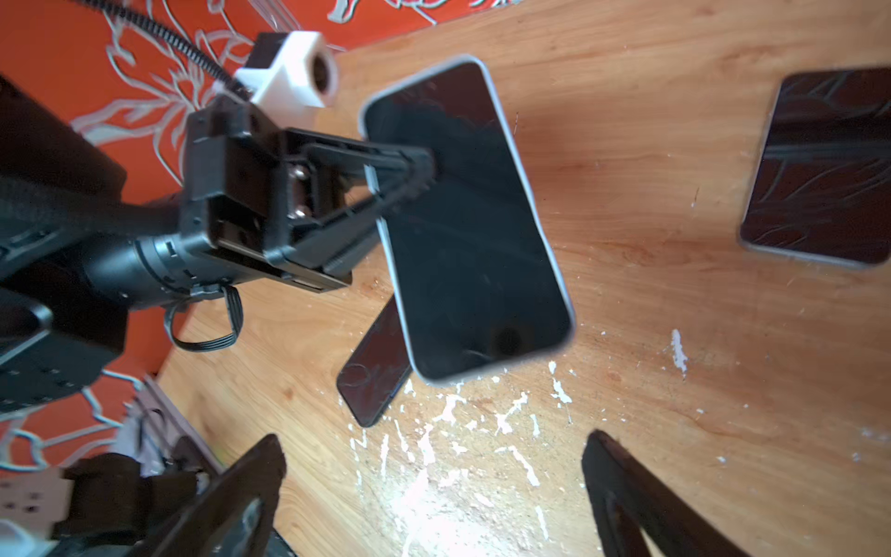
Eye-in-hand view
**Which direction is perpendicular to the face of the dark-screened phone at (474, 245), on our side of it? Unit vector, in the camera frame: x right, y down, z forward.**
x=-0.20, y=-0.19, z=-0.96

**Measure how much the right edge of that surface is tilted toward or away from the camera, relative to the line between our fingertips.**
14 deg toward.

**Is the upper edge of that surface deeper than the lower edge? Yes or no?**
Yes.

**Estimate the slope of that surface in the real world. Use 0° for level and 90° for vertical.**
18 deg.

